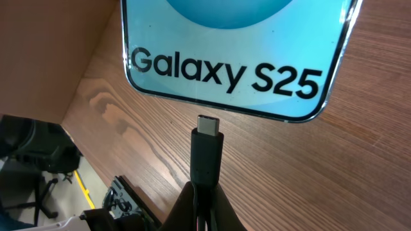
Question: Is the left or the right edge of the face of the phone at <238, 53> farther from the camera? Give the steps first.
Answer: Normal (right, down, forward): (-0.29, 0.31, -0.90)
Result: Left.

